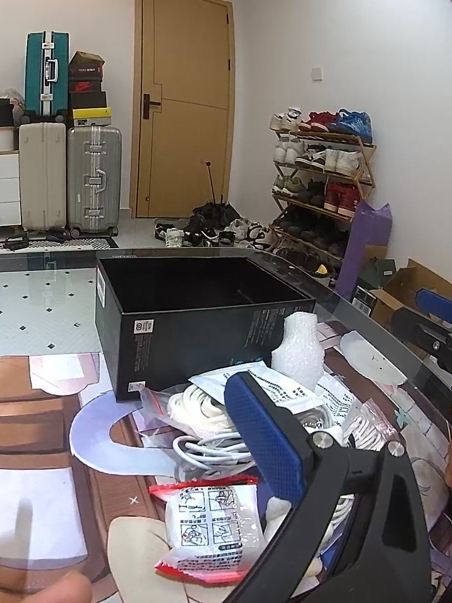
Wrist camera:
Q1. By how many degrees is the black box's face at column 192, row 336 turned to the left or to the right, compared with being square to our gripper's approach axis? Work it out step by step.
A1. Normal (right, down, forward): x=0.49, y=0.41, z=-0.77
Fingers: x=-0.40, y=-0.32, z=0.86
Result: 7 deg to the right

